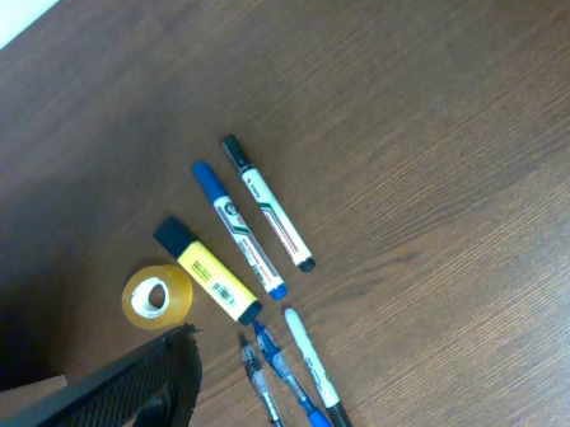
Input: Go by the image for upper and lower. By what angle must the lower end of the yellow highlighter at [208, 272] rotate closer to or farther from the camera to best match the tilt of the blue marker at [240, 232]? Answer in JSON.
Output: {"turn": "farther", "degrees": 5}
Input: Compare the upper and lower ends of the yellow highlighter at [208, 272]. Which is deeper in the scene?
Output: the upper end
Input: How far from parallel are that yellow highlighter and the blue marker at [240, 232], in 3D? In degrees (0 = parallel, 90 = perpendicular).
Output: 13 deg
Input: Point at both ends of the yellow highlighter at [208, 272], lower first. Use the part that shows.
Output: [254, 318] and [160, 223]
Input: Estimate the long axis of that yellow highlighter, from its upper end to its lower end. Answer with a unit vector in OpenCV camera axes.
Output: [0.68, 0.66, -0.32]
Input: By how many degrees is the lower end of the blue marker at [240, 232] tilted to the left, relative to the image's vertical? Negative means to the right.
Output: -32
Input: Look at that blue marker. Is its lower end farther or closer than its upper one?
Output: closer
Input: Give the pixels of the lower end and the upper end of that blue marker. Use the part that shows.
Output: [282, 297] and [197, 163]
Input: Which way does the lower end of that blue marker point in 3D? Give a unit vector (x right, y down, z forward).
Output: [0.52, 0.81, -0.29]
